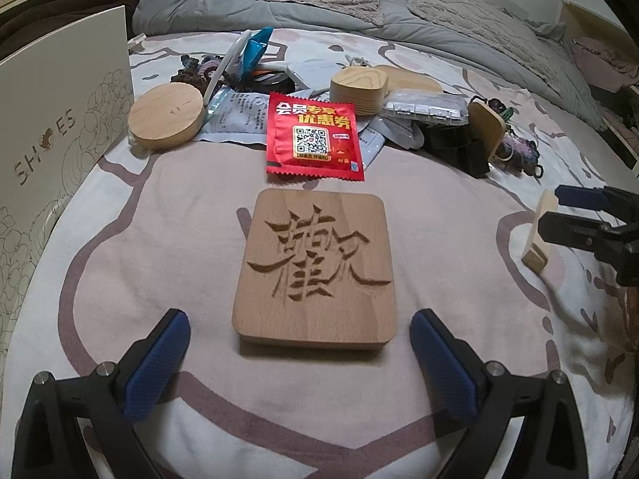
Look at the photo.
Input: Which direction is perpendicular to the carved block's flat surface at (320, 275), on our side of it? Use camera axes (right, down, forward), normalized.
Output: x=0.06, y=-0.56, z=-0.82
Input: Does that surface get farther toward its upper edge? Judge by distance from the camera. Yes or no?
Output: yes
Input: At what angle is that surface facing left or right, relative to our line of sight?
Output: 4° right
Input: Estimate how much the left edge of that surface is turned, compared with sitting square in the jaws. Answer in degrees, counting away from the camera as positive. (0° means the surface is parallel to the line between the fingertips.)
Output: 1
